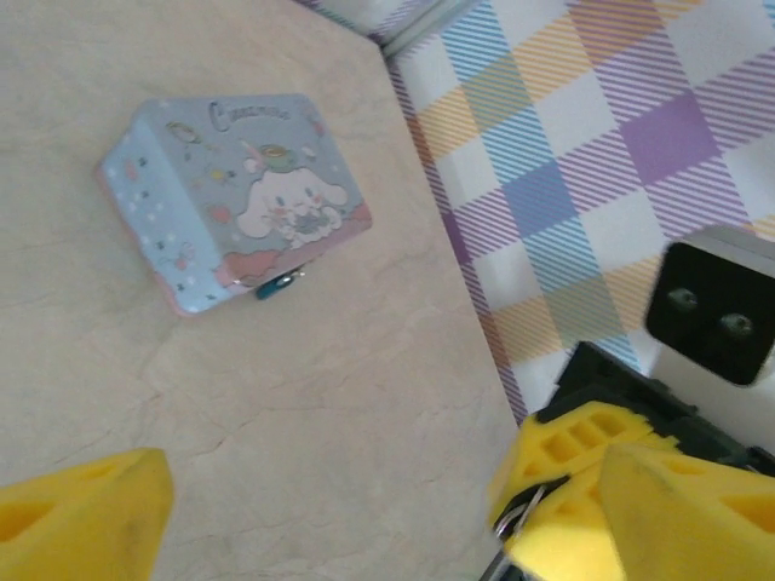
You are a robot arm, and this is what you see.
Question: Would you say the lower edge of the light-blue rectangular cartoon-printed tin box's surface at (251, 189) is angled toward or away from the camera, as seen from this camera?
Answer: toward

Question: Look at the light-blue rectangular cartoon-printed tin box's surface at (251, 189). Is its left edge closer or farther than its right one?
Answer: closer

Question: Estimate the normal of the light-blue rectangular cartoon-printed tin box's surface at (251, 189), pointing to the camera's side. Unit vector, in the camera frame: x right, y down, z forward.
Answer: [0.76, -0.32, -0.57]

